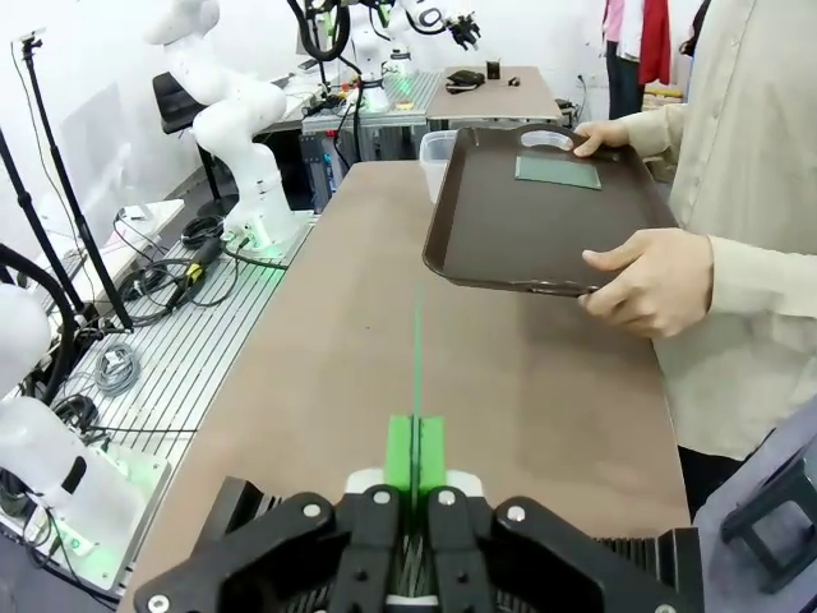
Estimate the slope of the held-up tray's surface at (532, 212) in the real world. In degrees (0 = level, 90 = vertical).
5 degrees

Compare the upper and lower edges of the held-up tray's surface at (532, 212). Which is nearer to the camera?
The lower edge

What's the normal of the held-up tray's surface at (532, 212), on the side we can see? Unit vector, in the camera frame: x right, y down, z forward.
(-0.05, -0.72, -0.69)

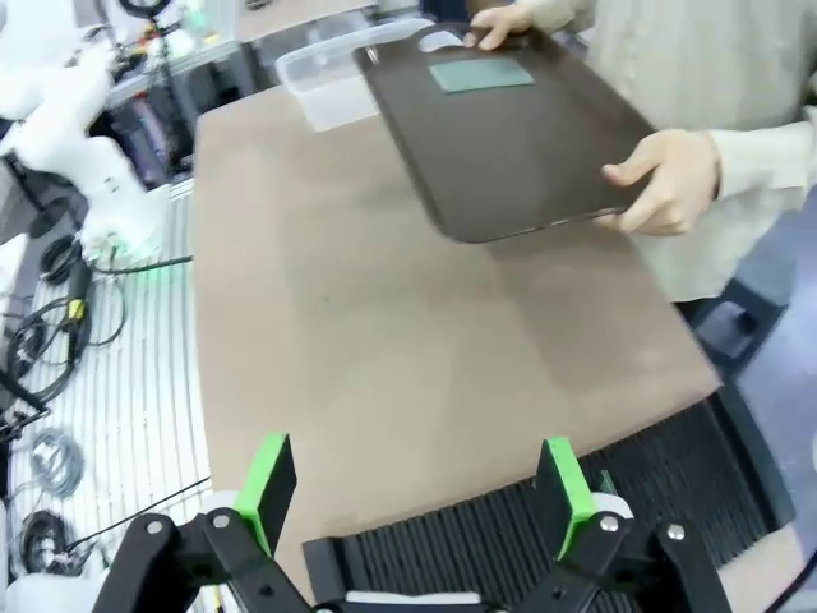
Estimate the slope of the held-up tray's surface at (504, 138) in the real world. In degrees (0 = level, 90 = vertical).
2 degrees

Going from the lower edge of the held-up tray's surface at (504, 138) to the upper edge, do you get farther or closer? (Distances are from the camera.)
Farther

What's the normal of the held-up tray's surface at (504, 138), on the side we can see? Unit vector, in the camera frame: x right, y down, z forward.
(-0.07, -0.54, -0.84)

